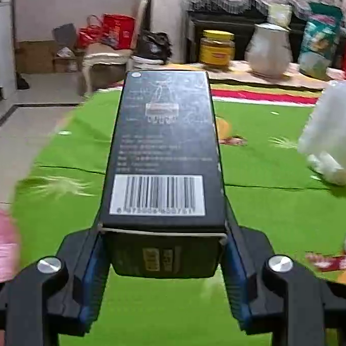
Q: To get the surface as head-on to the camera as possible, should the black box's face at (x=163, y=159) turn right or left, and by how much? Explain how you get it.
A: Normal (right, down, forward): (0.02, -0.63, -0.77)
Result: 0°
